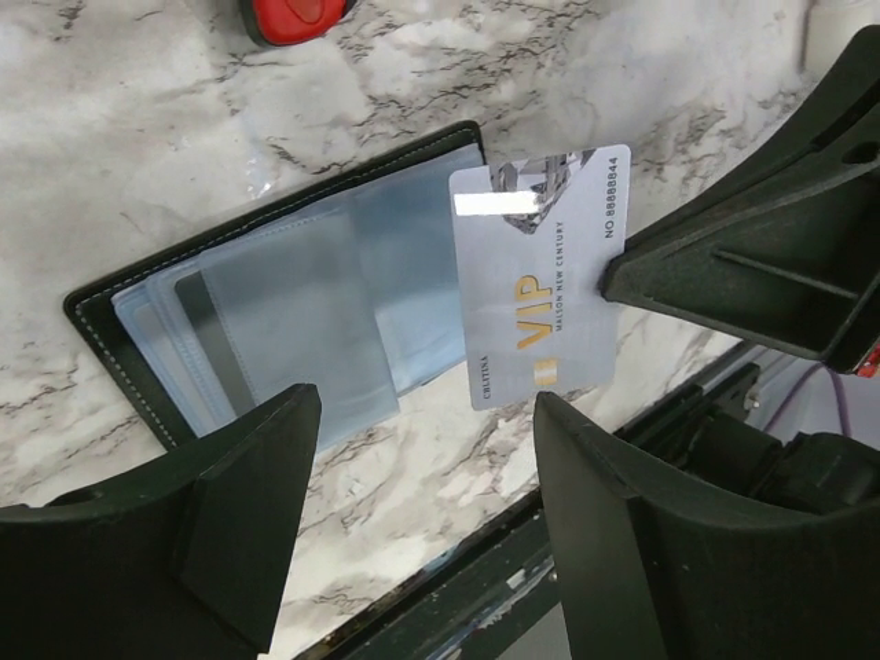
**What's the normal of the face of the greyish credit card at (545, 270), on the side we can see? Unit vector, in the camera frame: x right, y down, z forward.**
x=0.24, y=0.49, z=-0.84

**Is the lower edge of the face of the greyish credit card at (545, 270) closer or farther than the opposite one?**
Farther

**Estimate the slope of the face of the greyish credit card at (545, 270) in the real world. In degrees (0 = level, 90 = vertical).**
22 degrees

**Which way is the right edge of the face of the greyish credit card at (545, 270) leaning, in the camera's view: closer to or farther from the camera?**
Farther

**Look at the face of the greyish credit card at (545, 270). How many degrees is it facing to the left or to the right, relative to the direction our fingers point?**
Right by 15 degrees

